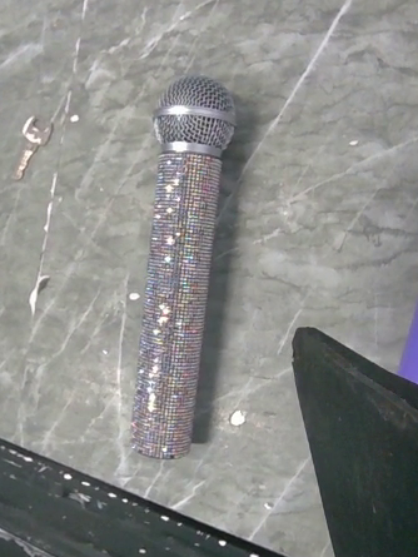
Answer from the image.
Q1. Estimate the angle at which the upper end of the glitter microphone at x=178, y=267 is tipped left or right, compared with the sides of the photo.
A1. 5 degrees right

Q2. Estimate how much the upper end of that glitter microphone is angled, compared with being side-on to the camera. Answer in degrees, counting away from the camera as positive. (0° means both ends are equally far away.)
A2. -4

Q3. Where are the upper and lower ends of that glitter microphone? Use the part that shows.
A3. x=195, y=76 and x=160, y=458

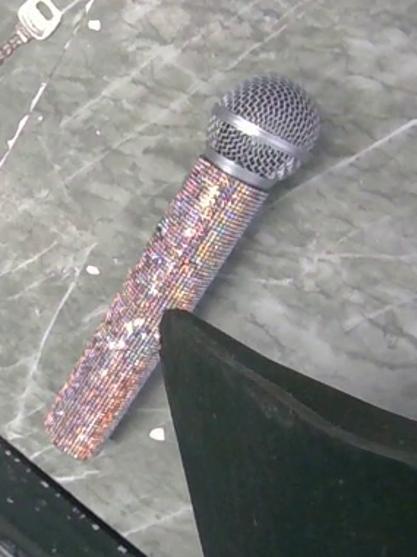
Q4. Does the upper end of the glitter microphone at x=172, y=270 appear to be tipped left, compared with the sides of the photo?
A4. nope

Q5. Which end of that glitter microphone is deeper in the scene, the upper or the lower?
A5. the lower end

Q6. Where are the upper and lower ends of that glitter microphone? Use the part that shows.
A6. x=291, y=81 and x=59, y=448

